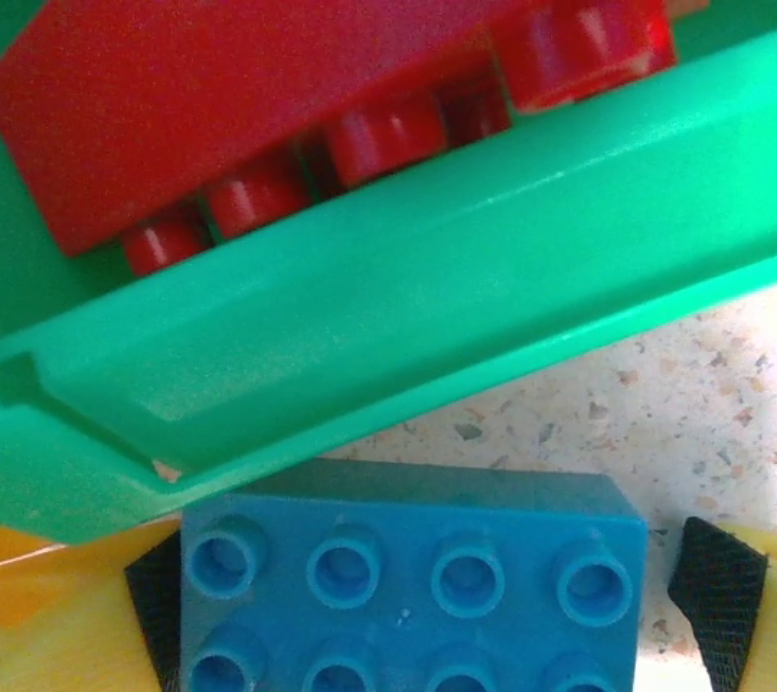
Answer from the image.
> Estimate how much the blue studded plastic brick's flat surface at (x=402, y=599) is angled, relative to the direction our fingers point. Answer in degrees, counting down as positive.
-24
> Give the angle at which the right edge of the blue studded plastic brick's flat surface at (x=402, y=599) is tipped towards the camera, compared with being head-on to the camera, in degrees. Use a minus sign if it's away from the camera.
7
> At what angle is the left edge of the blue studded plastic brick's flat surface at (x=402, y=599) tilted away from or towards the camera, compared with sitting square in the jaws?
1 degree away
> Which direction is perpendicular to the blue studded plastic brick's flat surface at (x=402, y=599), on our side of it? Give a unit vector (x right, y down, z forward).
[-0.13, 0.05, -0.99]
